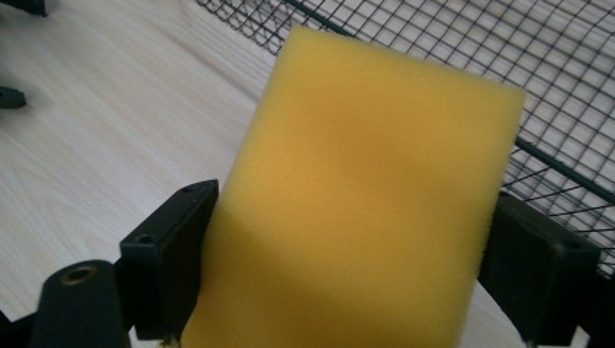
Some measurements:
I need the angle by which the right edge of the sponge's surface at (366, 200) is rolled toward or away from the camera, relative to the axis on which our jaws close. 6° toward
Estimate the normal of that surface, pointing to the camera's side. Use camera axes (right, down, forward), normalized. (-0.10, -0.15, -0.98)
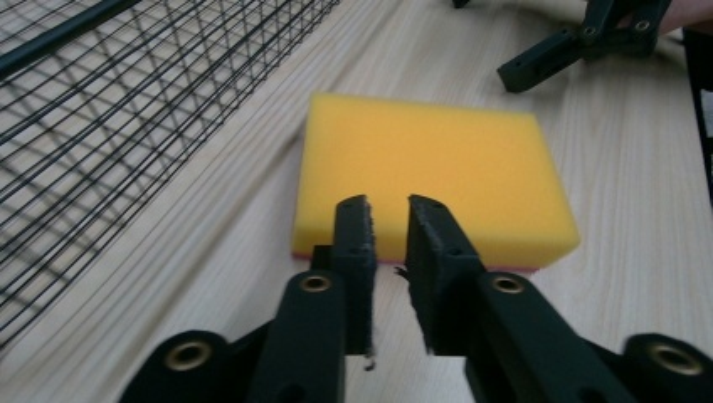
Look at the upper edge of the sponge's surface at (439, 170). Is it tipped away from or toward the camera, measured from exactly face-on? Away
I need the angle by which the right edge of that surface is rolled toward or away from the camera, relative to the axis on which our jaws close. 8° away
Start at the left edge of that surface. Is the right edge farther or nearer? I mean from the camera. Farther
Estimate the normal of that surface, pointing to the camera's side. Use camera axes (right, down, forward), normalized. (0.13, -0.50, -0.85)
